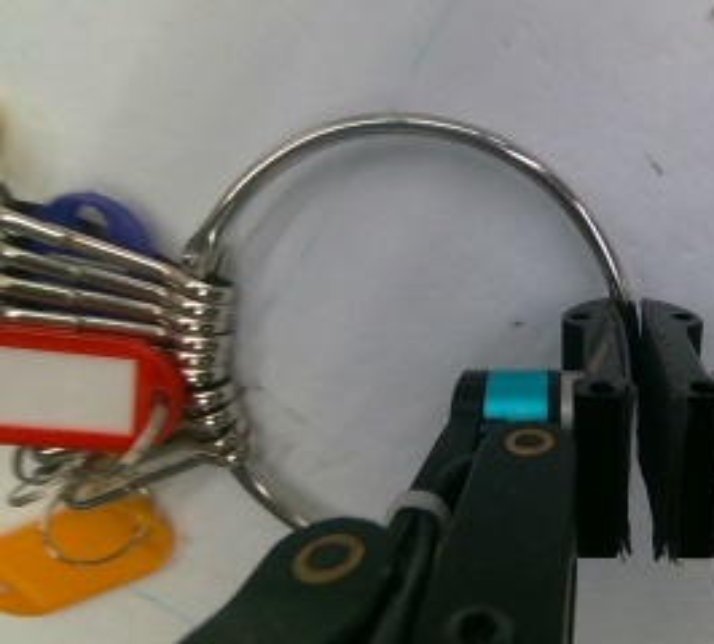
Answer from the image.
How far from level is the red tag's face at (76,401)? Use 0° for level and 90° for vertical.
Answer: 12 deg
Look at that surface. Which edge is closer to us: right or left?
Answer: the right edge
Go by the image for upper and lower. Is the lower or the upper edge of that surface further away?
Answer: the lower edge
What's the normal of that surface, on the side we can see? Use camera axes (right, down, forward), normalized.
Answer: x=-0.18, y=0.19, z=-0.96
